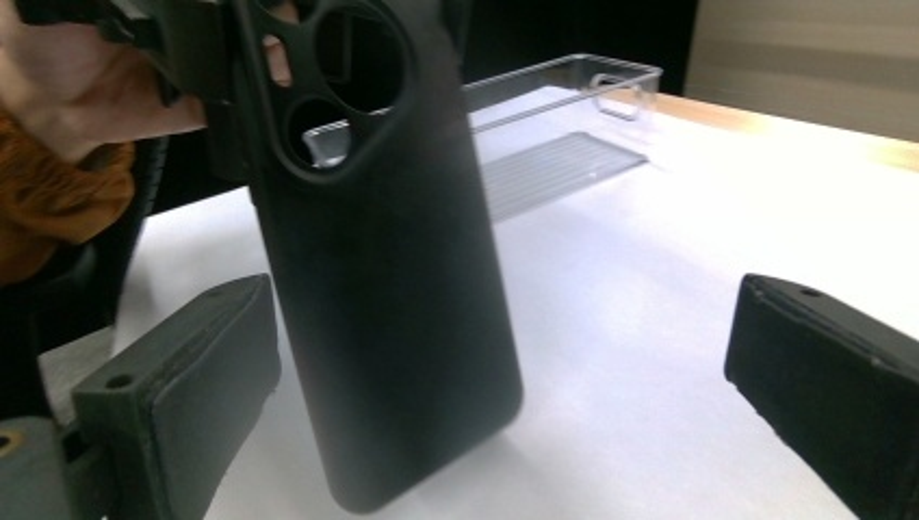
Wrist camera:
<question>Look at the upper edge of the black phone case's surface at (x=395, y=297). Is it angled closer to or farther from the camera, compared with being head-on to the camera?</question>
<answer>Closer</answer>
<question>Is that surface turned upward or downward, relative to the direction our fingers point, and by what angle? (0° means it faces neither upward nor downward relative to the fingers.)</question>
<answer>Up by 12°</answer>
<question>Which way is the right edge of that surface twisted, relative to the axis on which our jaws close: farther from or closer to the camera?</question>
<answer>Farther</answer>
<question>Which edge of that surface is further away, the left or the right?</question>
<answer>Right</answer>
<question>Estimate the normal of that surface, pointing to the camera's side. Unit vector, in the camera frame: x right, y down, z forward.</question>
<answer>(0.49, 0.10, -0.87)</answer>
